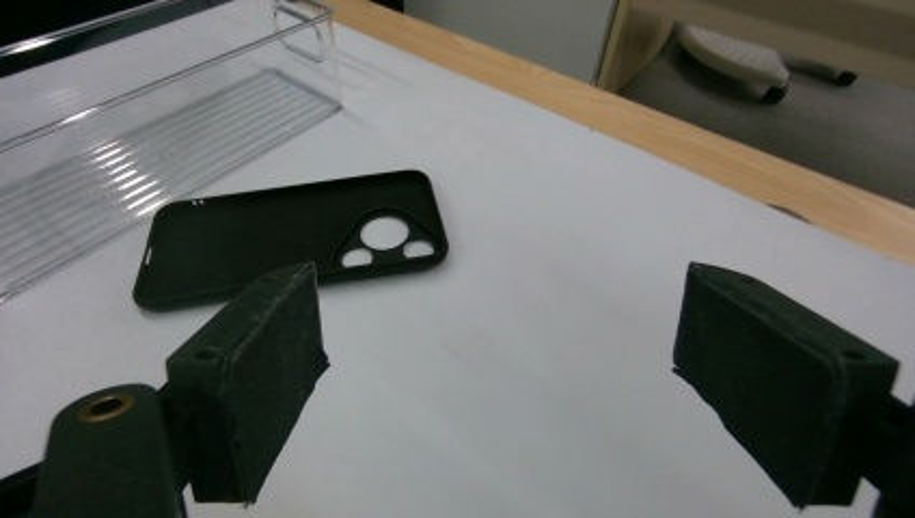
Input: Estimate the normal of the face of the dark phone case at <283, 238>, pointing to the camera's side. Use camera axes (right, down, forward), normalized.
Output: x=0.04, y=-0.65, z=-0.76
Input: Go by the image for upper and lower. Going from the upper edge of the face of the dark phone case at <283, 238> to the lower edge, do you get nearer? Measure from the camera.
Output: yes
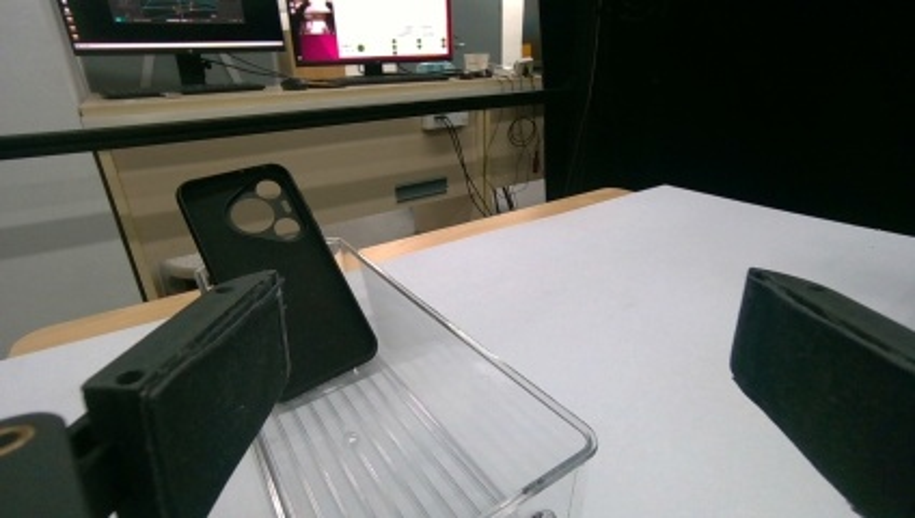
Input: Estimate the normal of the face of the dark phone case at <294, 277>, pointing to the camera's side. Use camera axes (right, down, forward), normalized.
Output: x=0.36, y=-0.47, z=-0.81
